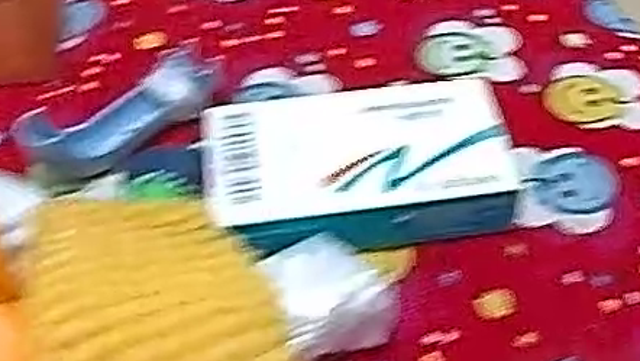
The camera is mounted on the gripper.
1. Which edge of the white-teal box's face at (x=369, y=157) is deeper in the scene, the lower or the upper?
the upper edge
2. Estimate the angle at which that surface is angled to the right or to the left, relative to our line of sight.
0 degrees
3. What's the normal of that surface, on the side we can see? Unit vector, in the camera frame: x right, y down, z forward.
x=-0.04, y=-0.66, z=-0.75
